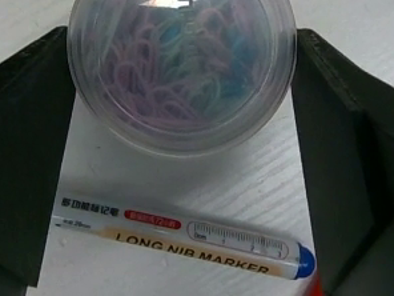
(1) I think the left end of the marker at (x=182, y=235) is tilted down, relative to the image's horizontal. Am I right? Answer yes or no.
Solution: No.
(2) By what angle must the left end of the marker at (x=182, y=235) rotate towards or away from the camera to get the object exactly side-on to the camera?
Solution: Turn it away from the camera by 11°.
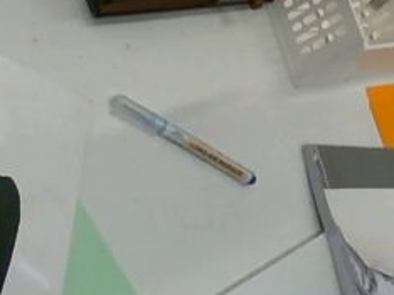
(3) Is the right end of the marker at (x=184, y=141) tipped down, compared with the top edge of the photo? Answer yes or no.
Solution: Yes.
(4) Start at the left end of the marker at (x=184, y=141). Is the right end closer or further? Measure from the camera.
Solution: Further.
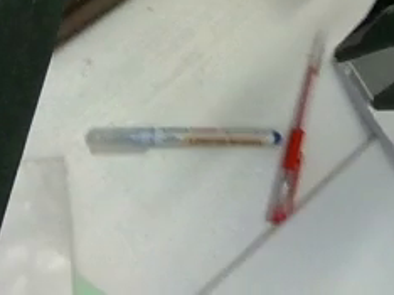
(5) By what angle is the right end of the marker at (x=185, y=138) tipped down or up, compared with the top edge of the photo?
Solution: Up by 1°.
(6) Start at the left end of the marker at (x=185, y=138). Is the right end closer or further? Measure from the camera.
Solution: Further.
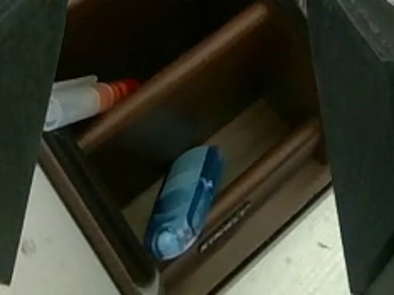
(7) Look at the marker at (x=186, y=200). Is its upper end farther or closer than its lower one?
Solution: Farther.
